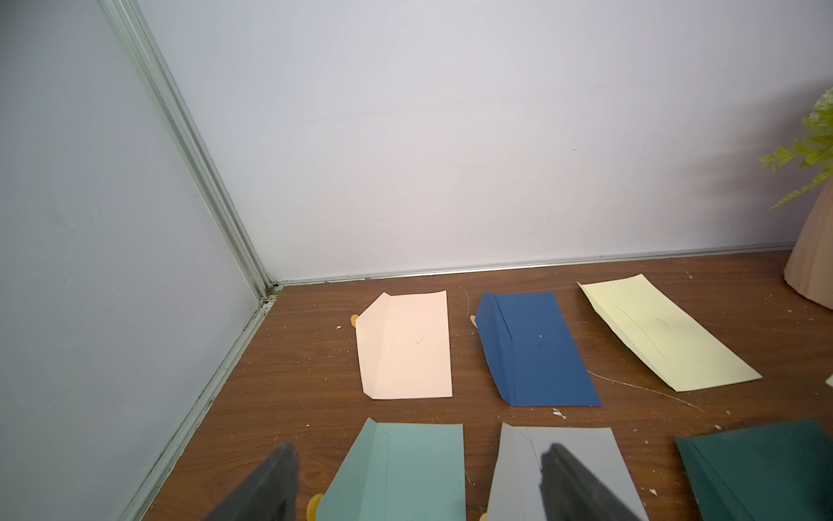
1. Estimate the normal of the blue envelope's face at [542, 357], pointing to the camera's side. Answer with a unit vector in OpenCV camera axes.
x=-0.10, y=-0.85, z=-0.52
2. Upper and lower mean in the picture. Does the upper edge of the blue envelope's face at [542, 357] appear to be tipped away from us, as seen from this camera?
yes
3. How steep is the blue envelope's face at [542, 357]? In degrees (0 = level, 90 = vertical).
0 degrees
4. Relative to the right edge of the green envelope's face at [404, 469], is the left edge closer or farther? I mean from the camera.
farther
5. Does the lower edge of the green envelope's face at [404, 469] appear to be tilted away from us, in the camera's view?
no
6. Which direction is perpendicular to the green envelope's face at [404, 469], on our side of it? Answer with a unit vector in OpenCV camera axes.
x=-0.11, y=-0.86, z=-0.49
